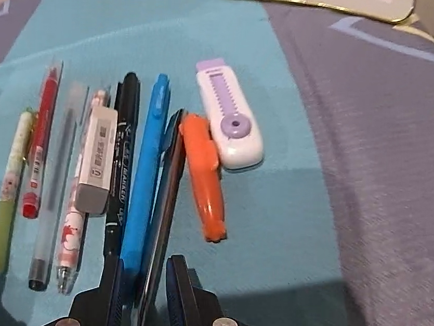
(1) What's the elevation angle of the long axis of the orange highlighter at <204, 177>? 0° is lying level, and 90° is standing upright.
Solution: 4°.
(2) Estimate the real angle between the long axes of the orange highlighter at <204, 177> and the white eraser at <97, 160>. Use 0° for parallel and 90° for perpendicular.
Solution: 8°.
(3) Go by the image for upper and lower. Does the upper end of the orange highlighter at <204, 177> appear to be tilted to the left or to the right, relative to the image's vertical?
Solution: Left.
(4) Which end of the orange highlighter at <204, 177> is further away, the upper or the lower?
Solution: Upper.
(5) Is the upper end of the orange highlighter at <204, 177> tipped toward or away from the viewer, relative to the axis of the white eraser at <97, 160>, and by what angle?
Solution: 4° toward.
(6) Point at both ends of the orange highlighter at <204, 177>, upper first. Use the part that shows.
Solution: <191, 112> and <216, 241>
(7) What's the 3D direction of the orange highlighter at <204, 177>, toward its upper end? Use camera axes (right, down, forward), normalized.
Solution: [-0.19, -0.85, 0.49]
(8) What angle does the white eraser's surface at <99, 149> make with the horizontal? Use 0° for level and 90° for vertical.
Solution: 22°.
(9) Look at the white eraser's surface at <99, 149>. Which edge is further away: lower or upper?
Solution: Upper.
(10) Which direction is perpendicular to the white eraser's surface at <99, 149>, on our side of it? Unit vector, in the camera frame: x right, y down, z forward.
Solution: [0.31, -0.56, -0.77]
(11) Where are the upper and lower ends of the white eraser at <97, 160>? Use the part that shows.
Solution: <105, 106> and <89, 214>
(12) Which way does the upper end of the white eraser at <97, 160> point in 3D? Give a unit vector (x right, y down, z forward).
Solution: [-0.07, -0.83, 0.55]
